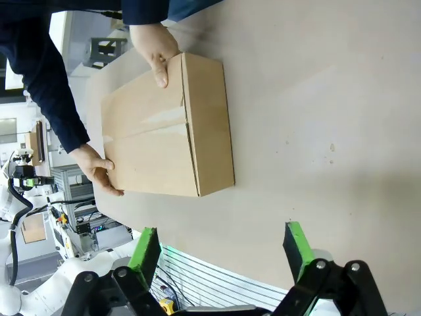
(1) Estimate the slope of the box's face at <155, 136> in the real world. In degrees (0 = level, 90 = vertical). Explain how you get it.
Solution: Normal (right, down, forward): (-0.66, 0.13, -0.74)
Up: (-0.65, 0.13, -0.75)
Result: 1 degree.
